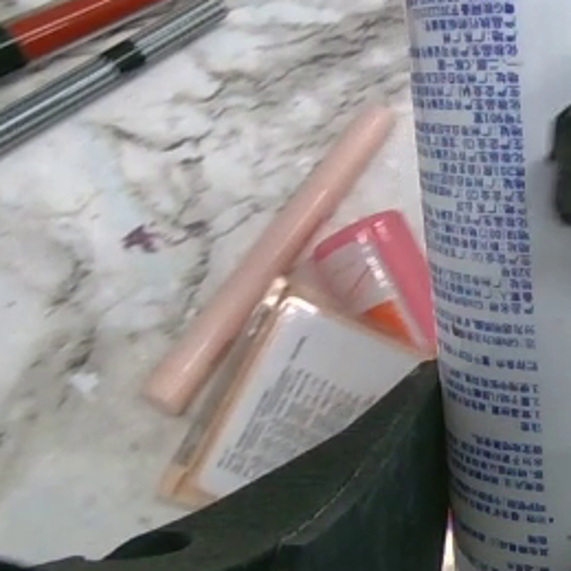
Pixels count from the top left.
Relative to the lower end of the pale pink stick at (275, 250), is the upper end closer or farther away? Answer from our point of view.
Farther away.

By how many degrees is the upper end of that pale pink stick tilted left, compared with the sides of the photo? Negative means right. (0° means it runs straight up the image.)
-38

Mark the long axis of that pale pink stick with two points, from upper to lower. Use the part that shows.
(386, 107) and (156, 405)

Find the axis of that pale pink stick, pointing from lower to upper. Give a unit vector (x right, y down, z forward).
(0.52, -0.75, 0.41)

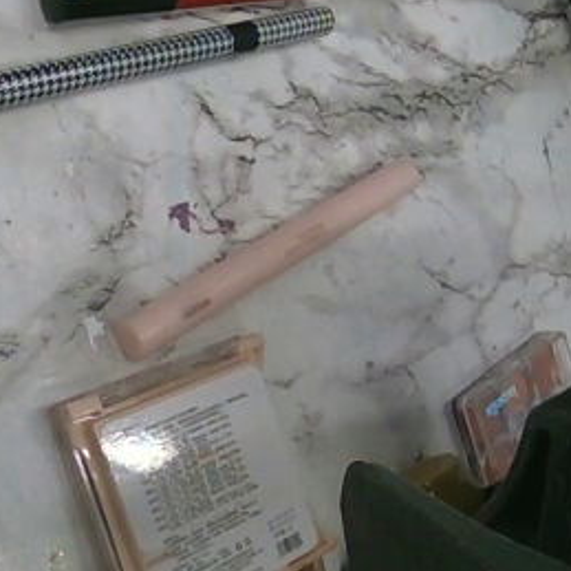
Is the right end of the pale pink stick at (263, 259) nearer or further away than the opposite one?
Further away.

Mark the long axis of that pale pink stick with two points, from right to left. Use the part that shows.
(416, 167) and (119, 346)

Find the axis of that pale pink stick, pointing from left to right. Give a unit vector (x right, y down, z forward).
(0.63, -0.40, 0.66)

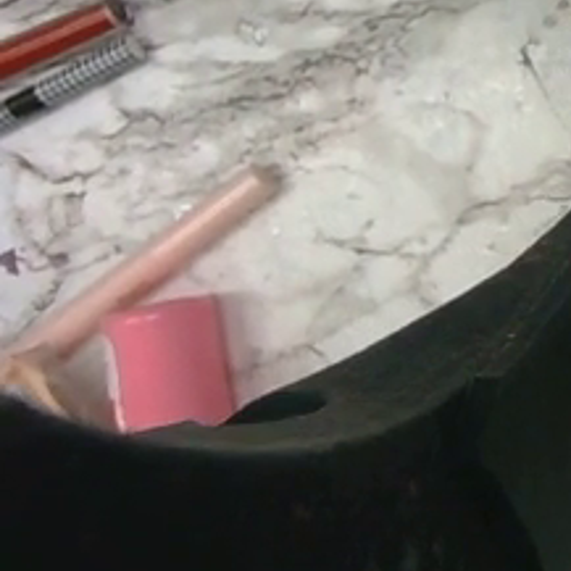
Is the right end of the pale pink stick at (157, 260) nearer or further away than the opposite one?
Nearer.

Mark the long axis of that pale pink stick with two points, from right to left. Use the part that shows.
(276, 173) and (19, 361)

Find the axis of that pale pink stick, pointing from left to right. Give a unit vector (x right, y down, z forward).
(0.72, -0.58, -0.38)

